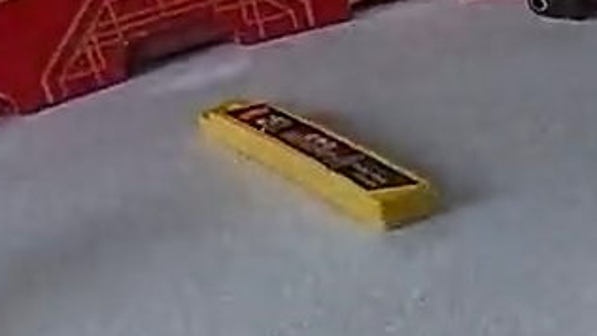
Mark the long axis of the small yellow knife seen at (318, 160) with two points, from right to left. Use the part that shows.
(429, 220) and (205, 106)
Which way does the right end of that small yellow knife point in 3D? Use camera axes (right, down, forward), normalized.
x=0.48, y=0.28, z=-0.83
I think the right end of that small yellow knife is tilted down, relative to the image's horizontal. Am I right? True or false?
True.
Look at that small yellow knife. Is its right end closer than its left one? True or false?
True.
